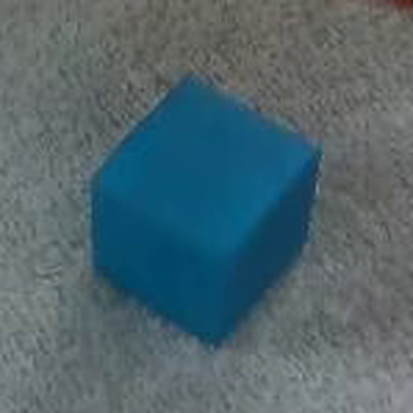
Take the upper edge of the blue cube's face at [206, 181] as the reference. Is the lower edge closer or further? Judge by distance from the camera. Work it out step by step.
Normal (right, down, forward): (0.03, -0.51, -0.86)
Result: Closer
